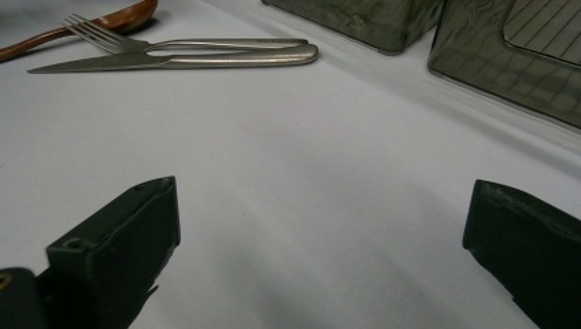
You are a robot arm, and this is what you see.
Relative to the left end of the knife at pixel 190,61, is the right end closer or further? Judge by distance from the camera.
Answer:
Closer.
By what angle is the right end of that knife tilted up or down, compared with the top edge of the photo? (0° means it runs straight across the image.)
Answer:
Up by 2°.
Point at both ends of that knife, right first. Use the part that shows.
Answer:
317,56 and 28,66
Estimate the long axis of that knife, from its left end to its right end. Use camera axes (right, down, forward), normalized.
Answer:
[0.98, 0.03, -0.17]
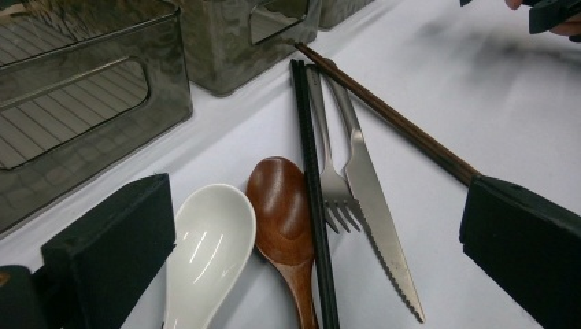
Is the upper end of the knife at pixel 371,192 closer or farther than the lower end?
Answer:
Farther.
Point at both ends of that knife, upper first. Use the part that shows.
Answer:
335,75 and 410,324
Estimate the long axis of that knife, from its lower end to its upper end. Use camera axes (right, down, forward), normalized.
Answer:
[-0.09, -0.78, 0.62]
